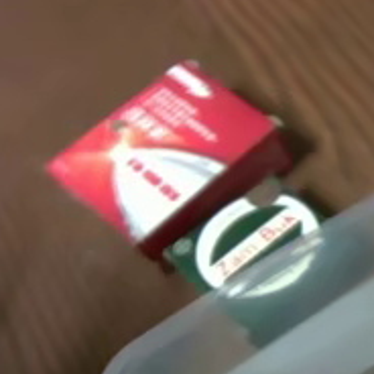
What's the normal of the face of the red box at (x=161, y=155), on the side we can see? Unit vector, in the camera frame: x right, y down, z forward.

x=-0.42, y=-0.56, z=-0.71

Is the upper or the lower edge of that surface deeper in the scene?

the upper edge

